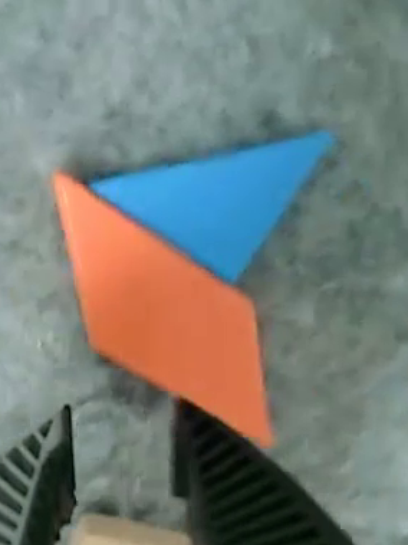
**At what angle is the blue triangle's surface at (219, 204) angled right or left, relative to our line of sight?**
13 deg right

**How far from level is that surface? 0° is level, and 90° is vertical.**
2 deg

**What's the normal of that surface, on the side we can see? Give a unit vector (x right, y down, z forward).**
[0.20, 0.15, -0.97]

